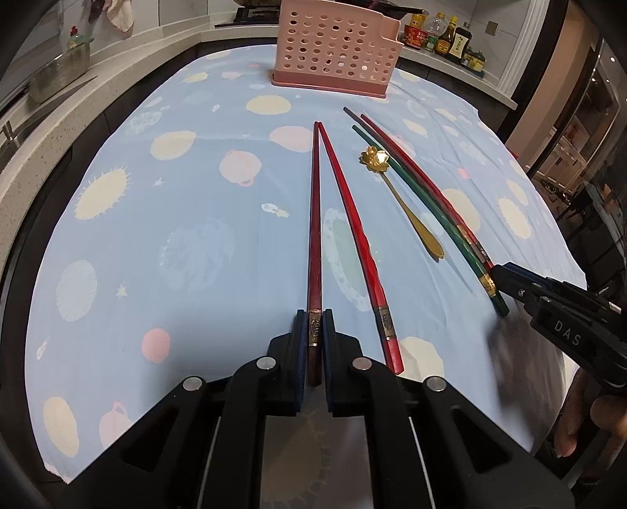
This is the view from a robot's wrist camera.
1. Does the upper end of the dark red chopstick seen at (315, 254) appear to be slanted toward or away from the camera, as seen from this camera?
Away.
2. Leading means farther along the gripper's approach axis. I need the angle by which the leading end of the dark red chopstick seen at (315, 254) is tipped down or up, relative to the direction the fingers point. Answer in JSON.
{"direction": "up", "degrees": 43}
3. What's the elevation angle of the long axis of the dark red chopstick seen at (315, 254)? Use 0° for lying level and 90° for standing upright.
1 degree.
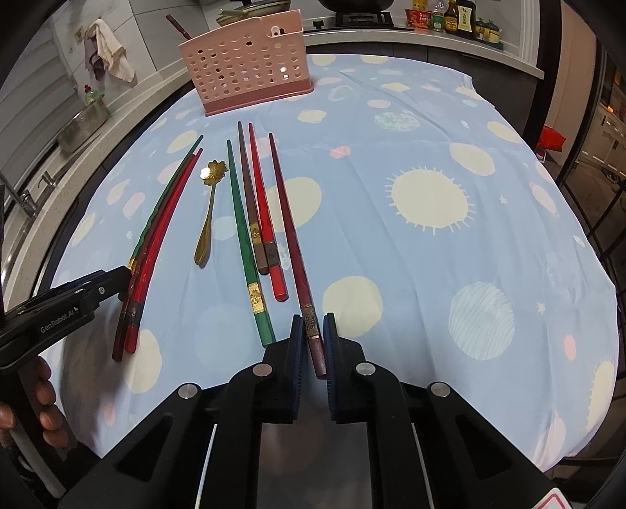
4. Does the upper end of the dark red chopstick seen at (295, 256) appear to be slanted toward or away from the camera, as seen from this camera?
Away.
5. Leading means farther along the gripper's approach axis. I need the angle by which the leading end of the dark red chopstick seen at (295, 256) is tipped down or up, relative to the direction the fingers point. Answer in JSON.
{"direction": "up", "degrees": 42}
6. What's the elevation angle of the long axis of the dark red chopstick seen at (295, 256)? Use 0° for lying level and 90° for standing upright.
1 degree.
